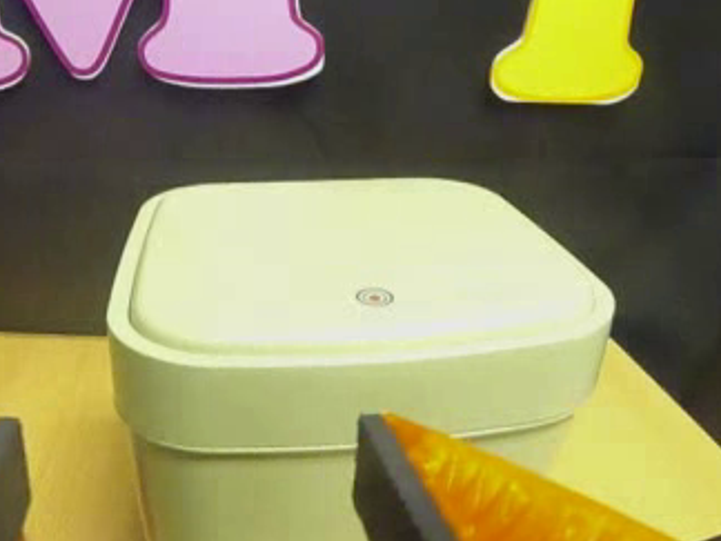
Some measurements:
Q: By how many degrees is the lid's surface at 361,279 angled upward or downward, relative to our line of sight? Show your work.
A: Normal (right, down, forward): x=0.04, y=-0.89, z=-0.45
Result: Up by 62°.
